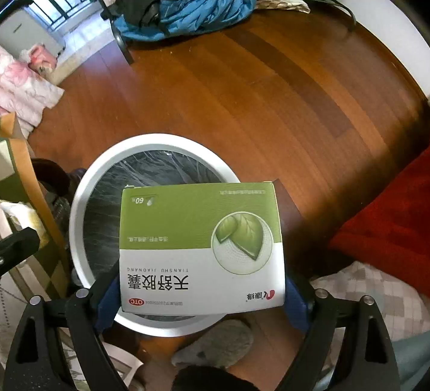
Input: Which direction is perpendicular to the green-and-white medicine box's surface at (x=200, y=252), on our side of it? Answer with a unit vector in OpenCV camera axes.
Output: (0.07, -0.29, -0.95)
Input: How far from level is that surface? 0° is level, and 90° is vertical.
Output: 12°
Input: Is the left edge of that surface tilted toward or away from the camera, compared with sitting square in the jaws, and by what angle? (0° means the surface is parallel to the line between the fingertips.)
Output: 1° away from the camera
